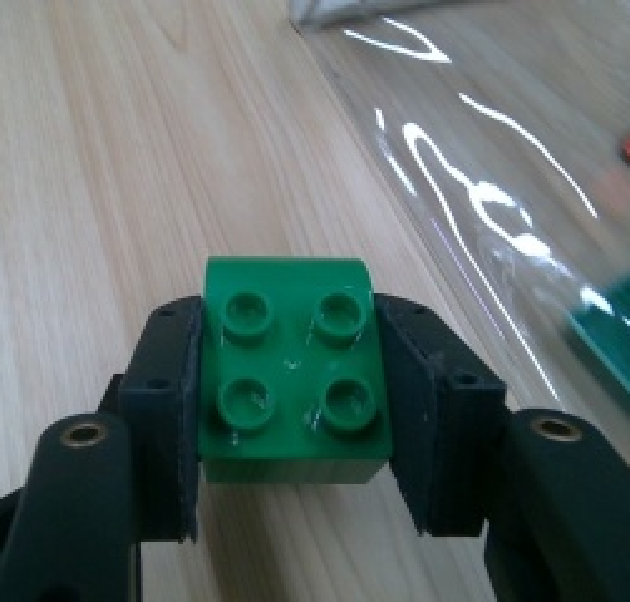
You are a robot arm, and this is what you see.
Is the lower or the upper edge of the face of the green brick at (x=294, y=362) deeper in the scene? the upper edge
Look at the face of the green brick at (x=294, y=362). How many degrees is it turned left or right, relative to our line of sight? right by 6°
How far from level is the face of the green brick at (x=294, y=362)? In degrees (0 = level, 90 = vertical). 2°
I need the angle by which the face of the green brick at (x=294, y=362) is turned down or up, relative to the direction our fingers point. up by 45°
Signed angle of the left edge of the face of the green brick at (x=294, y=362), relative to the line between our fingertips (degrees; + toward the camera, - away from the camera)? 0
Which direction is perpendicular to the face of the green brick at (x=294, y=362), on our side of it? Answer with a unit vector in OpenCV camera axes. [0.13, -0.46, -0.88]
